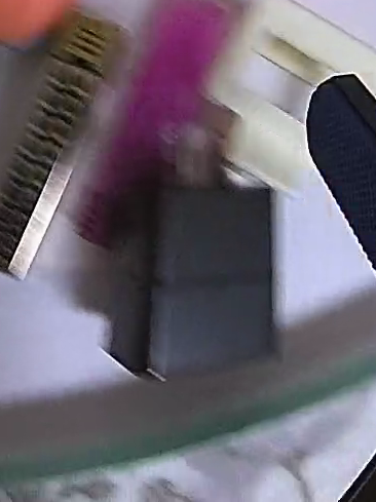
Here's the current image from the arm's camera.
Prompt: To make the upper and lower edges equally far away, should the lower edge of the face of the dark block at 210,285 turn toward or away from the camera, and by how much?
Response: Turn it 5 degrees toward the camera.

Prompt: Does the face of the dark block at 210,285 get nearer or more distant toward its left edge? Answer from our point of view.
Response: Nearer.

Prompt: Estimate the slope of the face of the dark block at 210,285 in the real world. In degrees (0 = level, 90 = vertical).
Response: 20 degrees.

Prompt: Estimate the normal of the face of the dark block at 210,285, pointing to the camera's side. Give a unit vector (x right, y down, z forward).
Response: (0.36, 0.03, -0.93)

